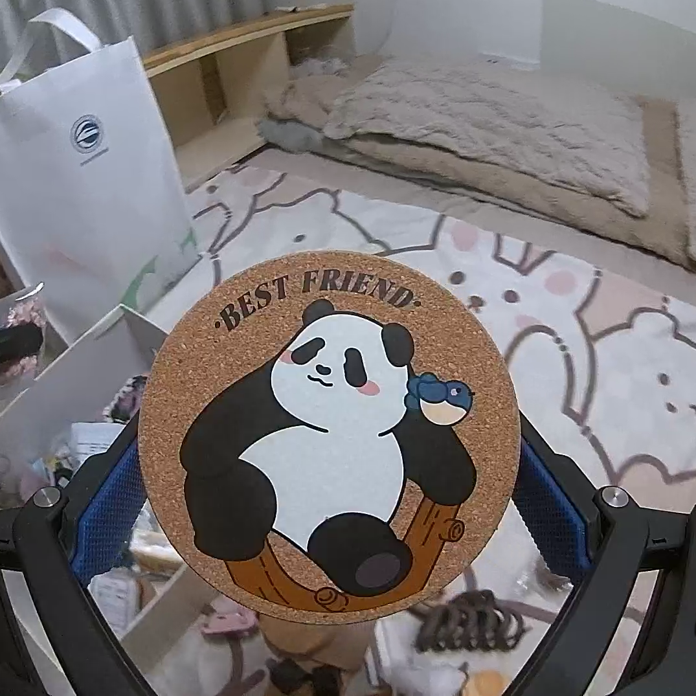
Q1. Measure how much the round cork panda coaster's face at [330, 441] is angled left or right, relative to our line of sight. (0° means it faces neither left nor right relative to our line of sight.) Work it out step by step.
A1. Normal (right, down, forward): (0.05, -0.24, -0.97)
Result: 1° right

